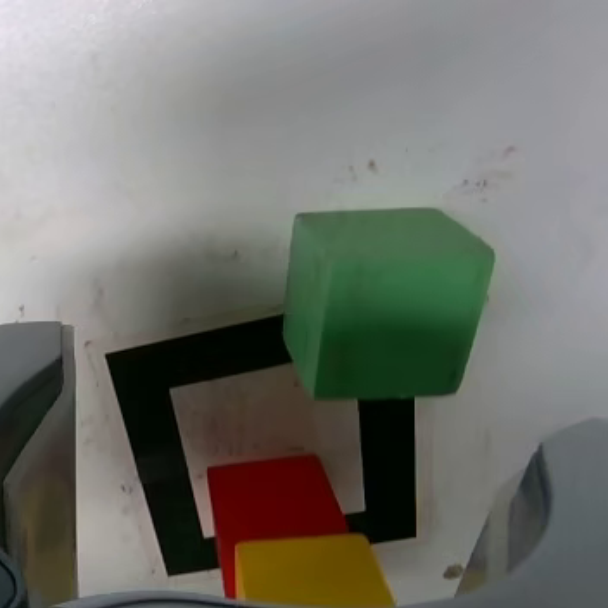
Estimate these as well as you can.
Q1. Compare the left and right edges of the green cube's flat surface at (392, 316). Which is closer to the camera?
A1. Left

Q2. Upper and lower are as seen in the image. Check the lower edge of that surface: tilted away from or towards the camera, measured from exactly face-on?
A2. Away

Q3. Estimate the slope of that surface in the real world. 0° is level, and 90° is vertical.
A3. 3 degrees

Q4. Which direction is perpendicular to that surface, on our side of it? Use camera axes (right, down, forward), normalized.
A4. (0.24, 0.34, -0.91)

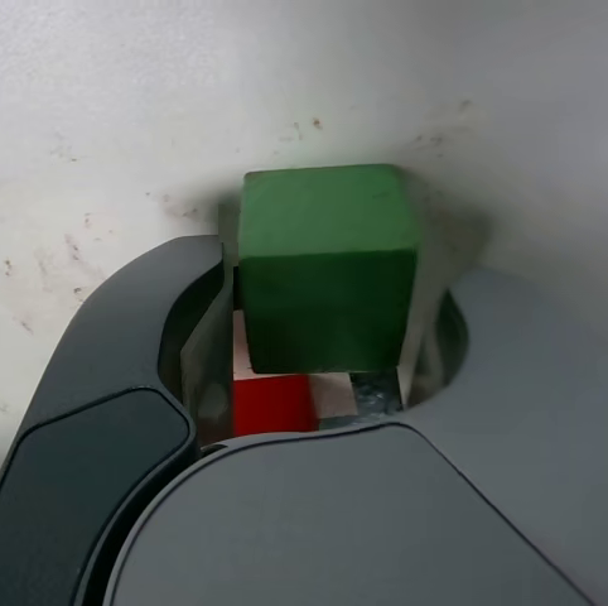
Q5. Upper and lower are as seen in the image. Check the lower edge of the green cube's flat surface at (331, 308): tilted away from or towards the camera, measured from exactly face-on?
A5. Away

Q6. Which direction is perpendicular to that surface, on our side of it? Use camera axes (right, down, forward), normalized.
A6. (0.07, 0.57, -0.82)

